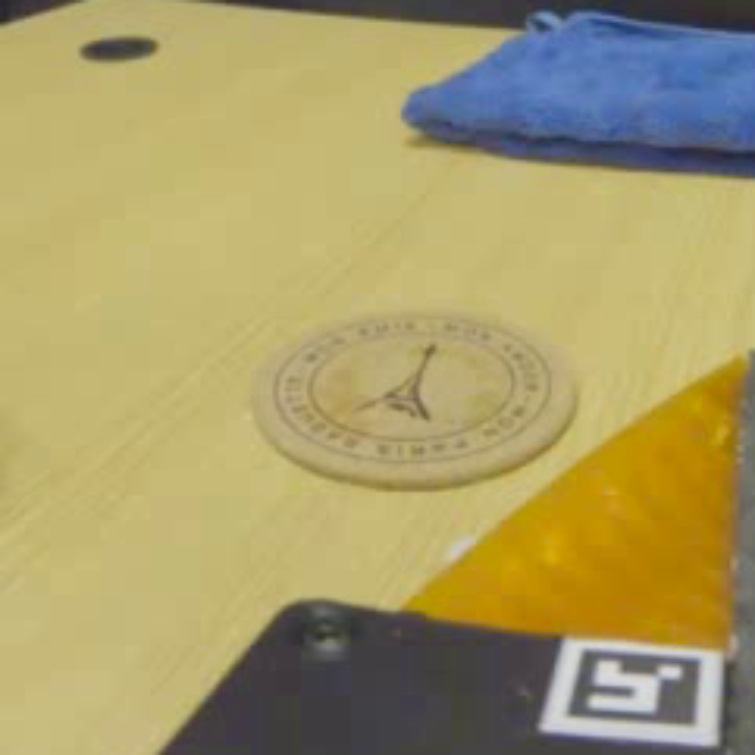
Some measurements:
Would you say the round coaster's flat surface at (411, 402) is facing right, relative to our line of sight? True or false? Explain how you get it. Normal (right, down, forward): (-0.13, -0.80, -0.58)
Result: False
